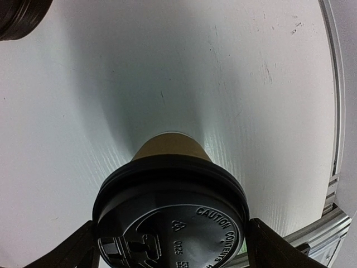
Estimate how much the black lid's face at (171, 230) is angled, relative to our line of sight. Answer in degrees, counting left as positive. -4
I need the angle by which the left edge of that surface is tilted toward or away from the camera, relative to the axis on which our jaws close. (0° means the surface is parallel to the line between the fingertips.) 3° toward the camera
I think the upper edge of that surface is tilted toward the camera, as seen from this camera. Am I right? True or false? true
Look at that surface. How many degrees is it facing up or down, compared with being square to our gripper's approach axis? 12° up
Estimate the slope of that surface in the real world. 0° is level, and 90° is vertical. 5°
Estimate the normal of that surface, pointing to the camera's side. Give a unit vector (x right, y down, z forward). x=0.08, y=0.24, z=-0.97
